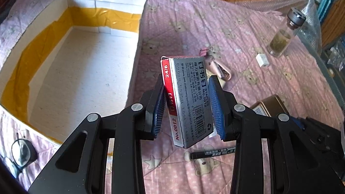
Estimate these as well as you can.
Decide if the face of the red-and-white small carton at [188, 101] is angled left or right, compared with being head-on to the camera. right
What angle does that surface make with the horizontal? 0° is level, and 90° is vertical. 38°
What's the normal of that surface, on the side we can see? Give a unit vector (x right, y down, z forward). (0.58, 0.06, -0.81)
